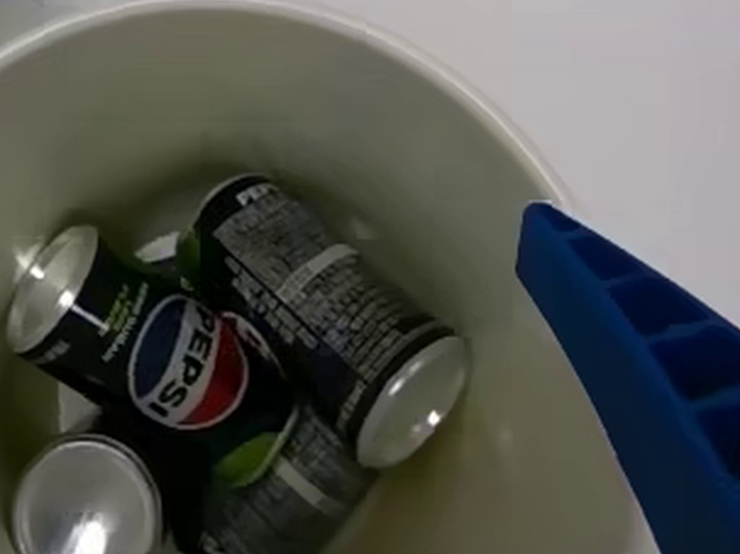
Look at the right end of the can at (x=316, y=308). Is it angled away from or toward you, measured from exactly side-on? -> toward me
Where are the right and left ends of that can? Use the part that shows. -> (x=439, y=426) and (x=205, y=202)
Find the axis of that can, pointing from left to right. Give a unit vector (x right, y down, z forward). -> [0.69, 0.59, -0.43]
